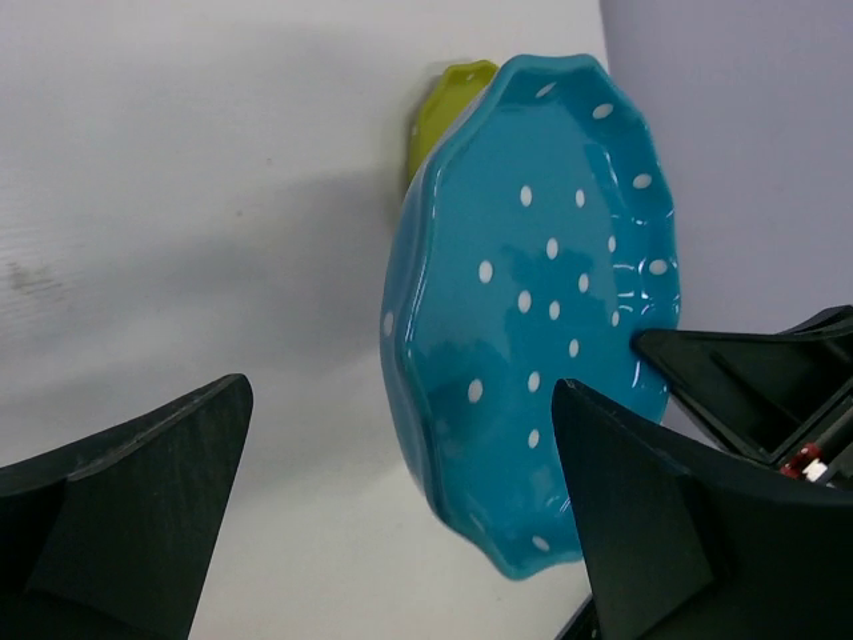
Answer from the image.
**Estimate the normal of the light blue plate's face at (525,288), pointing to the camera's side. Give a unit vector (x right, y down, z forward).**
[0.73, 0.06, -0.68]

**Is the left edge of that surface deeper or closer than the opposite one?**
closer

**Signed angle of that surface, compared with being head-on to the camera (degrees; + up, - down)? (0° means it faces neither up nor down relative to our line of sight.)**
-3

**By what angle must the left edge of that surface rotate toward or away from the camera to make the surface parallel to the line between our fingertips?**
turn it 46 degrees away from the camera

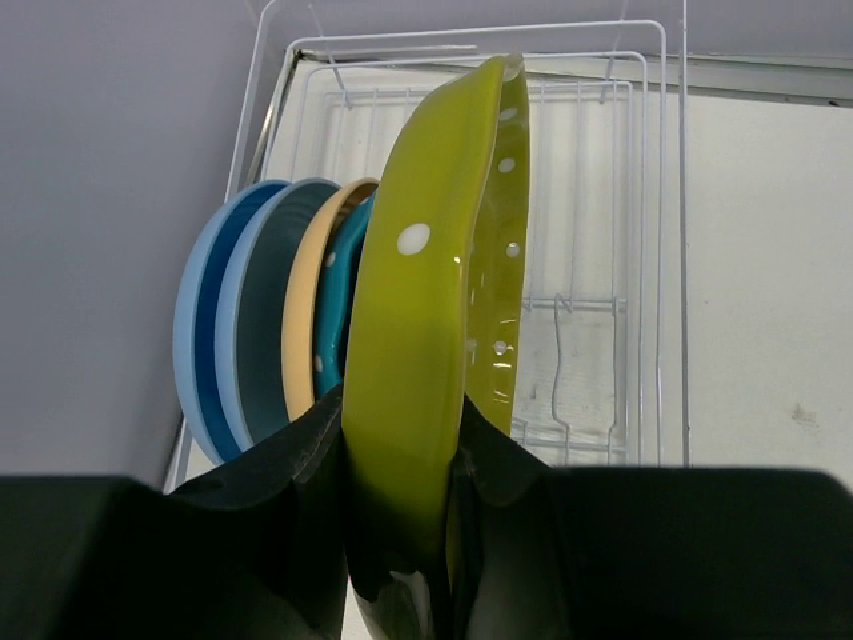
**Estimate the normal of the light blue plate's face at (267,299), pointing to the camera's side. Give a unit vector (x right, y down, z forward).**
[0.94, 0.01, -0.34]

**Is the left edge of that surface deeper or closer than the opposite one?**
closer

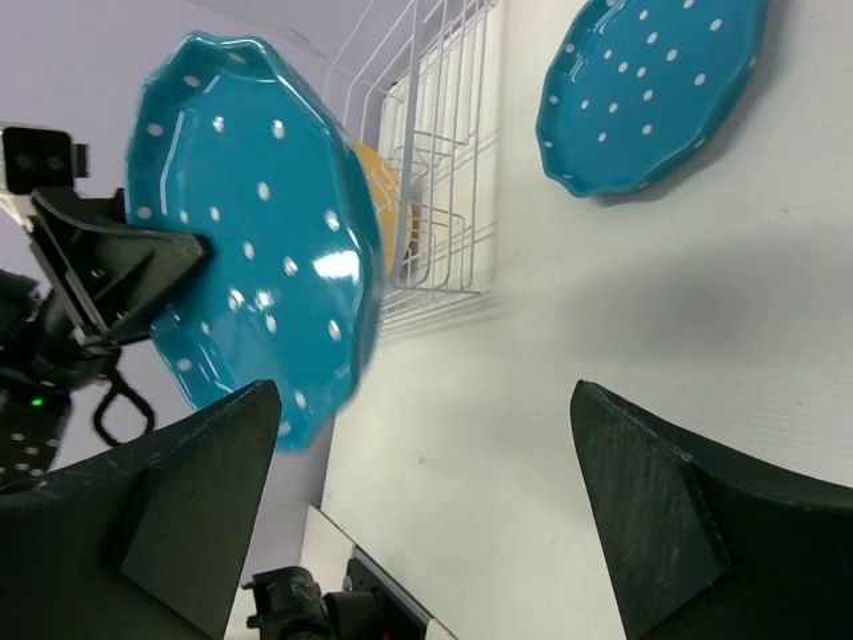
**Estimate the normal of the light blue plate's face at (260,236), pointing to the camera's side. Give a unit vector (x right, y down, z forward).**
[-0.65, 0.20, -0.74]

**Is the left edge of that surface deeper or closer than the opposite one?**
deeper

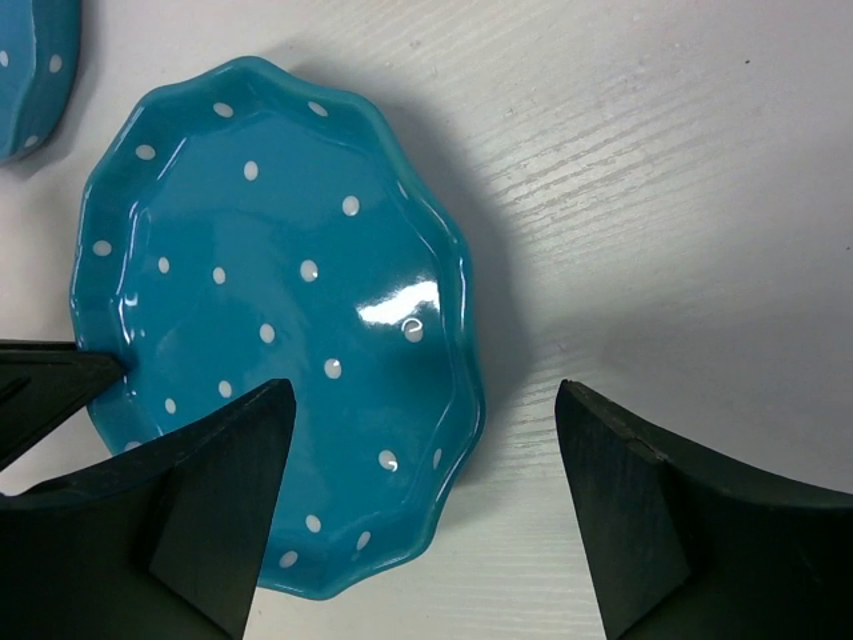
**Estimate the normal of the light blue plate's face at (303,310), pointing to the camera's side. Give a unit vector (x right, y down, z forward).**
[-0.44, 0.18, -0.88]

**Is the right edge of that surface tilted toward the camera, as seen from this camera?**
yes

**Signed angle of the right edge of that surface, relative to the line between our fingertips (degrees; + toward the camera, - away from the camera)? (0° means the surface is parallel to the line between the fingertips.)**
26

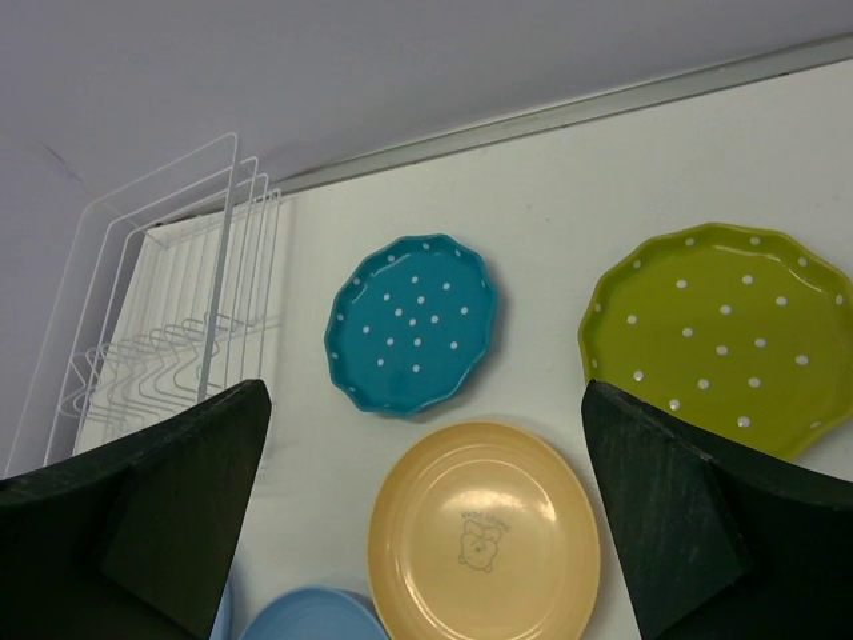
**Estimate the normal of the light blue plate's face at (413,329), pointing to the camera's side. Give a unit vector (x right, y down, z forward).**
[-0.45, -0.36, -0.82]

